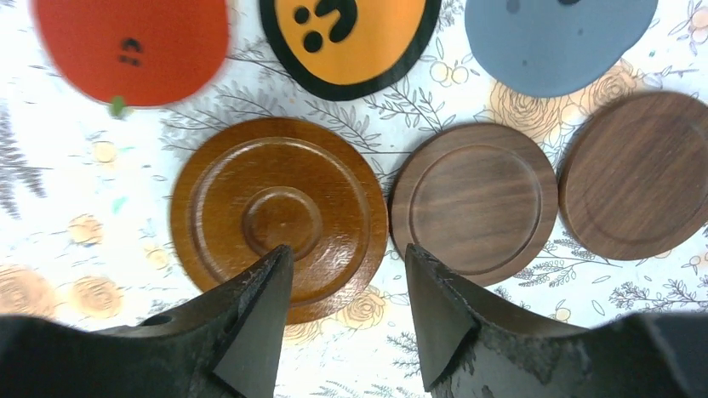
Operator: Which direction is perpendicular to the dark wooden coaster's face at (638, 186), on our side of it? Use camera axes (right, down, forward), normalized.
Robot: [0.06, 0.24, -0.97]
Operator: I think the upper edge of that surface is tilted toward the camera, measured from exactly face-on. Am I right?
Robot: yes
